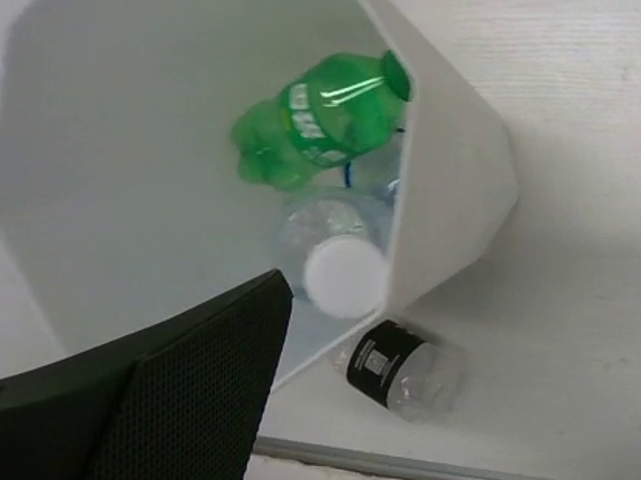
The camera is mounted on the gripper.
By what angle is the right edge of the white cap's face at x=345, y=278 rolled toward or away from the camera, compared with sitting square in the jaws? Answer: 4 deg away from the camera
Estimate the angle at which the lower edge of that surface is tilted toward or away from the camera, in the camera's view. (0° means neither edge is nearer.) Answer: 9 deg away from the camera
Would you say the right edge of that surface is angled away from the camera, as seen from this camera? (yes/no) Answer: no
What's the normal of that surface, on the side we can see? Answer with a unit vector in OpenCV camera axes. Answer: [-0.21, 0.09, -0.97]
